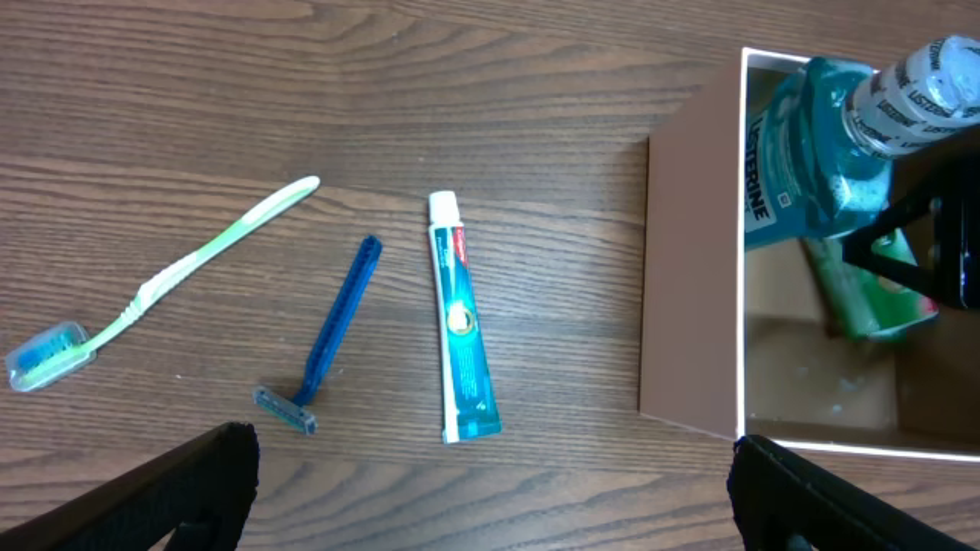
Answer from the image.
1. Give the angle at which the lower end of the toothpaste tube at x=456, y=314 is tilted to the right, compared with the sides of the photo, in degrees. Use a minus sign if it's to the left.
8
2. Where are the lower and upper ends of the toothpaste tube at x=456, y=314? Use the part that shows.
x=473, y=439 and x=440, y=191
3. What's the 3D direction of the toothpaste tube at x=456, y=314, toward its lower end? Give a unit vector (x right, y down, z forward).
(0.14, 0.99, -0.03)
